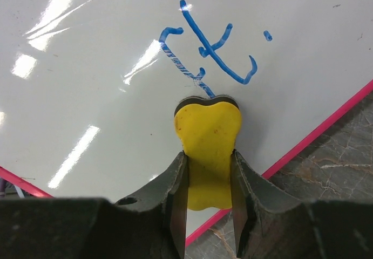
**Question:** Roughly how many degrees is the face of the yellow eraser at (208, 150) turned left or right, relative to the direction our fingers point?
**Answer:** 5 deg right

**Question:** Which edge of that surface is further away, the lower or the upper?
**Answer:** lower

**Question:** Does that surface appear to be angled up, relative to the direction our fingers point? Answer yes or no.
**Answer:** yes

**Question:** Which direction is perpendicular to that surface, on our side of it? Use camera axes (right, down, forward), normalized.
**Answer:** (-0.03, 0.26, -0.96)

